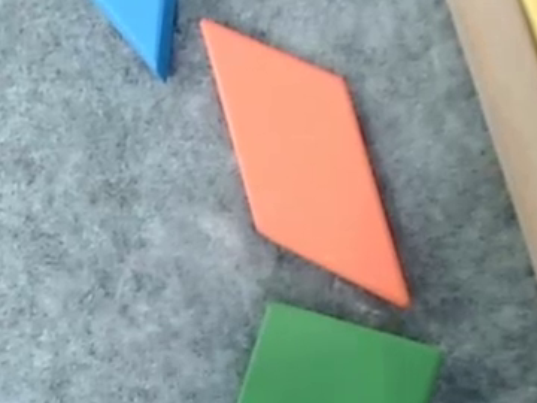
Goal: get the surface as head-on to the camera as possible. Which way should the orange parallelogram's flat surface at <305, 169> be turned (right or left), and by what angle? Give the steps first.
Normal (right, down, forward): (-0.20, -0.24, -0.95)
Result: Turn it 9° right
